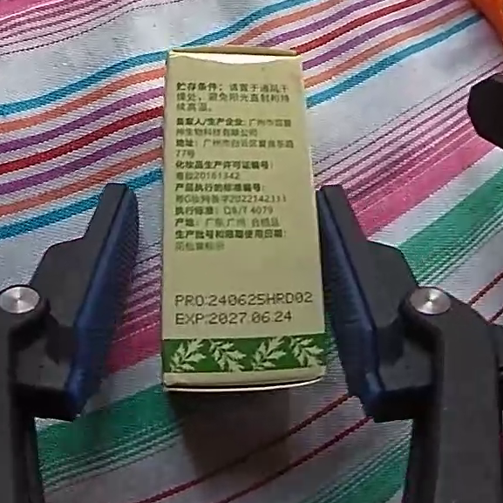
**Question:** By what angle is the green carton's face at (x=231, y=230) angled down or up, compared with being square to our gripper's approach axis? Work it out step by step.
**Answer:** Normal (right, down, forward): x=0.15, y=-0.16, z=-0.98
Fingers: x=-0.06, y=-0.59, z=0.80
Result: Up by 45 degrees.

